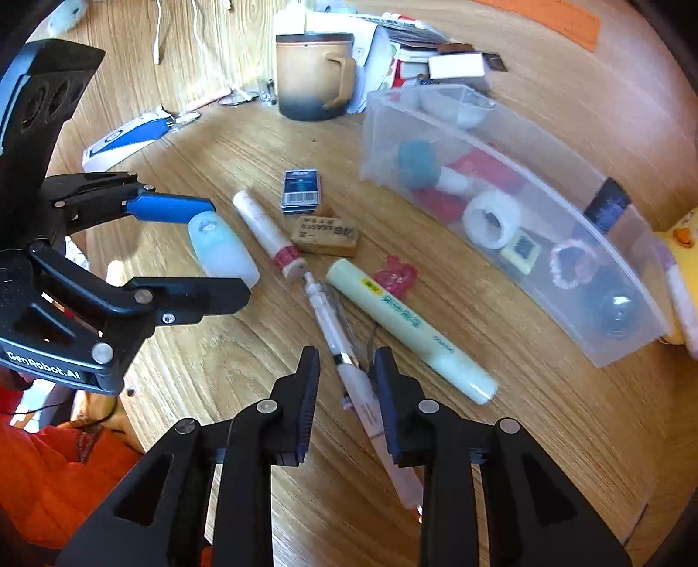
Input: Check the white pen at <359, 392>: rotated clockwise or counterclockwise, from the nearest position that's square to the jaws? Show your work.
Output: Ends: upper <307, 271>; lower <414, 509>
Axis, lower to upper (right, down, forward): x=-0.39, y=-0.80, z=0.45
Fingers: x=-0.02, y=-0.23, z=0.97
Result: counterclockwise
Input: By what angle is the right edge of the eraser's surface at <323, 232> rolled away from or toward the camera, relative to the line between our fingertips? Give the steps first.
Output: Normal (right, down, forward): x=0.07, y=-0.55, z=-0.83
Line between the fingertips: x=1.00, y=0.00, z=0.02
Result: 3 deg away
